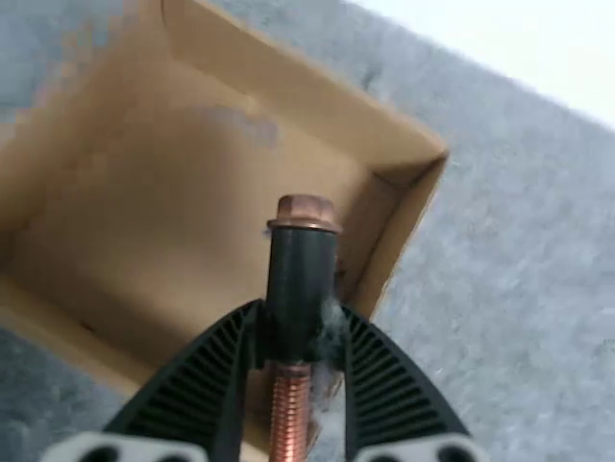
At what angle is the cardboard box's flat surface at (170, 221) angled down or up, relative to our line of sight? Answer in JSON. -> {"direction": "up", "degrees": 19}
